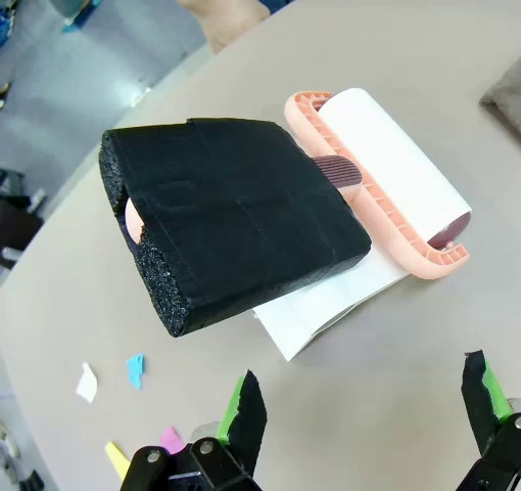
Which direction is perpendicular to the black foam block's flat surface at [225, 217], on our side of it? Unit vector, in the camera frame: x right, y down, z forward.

x=0.38, y=-0.54, z=-0.75

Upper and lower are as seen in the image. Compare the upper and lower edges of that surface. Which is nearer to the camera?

The lower edge.

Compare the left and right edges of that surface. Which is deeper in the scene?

The right edge.

